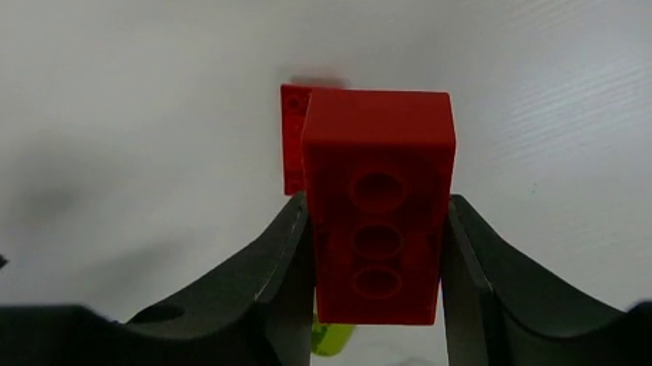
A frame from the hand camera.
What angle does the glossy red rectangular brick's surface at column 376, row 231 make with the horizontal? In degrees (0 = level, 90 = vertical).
14°
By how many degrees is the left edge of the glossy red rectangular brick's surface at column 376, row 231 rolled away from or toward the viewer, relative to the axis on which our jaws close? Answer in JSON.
{"direction": "toward", "degrees": 1}
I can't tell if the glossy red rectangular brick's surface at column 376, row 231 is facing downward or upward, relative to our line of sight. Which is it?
down
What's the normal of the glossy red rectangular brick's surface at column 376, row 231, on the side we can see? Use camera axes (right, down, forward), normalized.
[-0.06, 0.65, -0.75]
